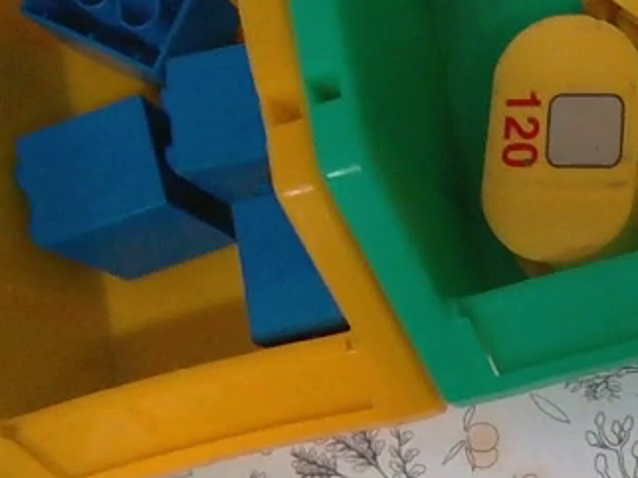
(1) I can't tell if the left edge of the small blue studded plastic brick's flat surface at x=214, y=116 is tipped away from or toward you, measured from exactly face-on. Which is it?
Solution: Away.
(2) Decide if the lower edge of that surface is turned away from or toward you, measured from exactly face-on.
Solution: Toward.
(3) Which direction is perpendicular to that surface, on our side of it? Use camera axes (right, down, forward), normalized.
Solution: (-0.50, -0.28, -0.82)
